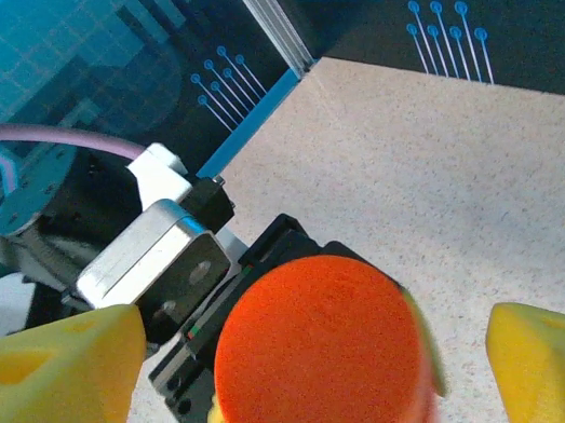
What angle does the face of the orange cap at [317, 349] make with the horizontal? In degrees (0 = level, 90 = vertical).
18 degrees

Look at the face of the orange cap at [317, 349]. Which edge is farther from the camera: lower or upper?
upper

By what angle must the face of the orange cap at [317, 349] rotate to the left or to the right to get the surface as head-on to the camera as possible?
turn it right by 10 degrees

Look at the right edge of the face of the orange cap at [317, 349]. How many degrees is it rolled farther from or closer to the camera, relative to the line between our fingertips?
closer by 10 degrees

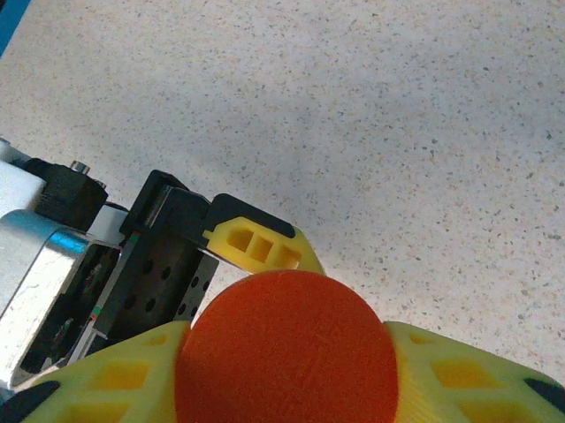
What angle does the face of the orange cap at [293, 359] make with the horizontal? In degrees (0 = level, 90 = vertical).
27 degrees

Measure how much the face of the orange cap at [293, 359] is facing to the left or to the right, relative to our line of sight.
right by 5 degrees

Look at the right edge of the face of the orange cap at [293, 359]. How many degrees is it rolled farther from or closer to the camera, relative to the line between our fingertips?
farther by 5 degrees

